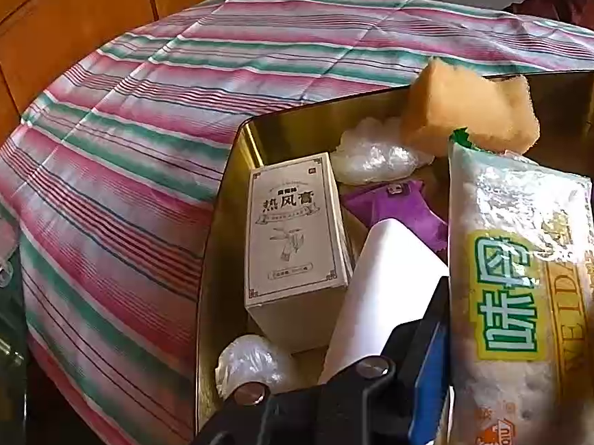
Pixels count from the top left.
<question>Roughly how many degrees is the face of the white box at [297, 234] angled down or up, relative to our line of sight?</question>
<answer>41 degrees up.</answer>
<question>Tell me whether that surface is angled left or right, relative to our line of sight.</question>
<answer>Left.</answer>
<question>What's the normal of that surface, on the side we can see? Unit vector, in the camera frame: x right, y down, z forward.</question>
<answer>(-0.30, -0.65, -0.70)</answer>
